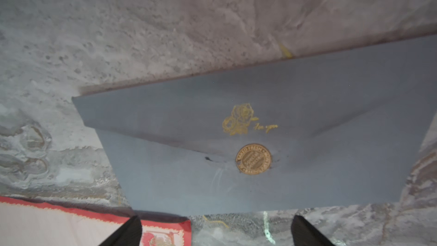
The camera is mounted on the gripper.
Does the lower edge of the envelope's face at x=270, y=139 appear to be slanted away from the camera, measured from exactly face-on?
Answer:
yes
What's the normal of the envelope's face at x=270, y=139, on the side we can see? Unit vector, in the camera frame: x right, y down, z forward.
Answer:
(-0.04, 0.36, -0.93)
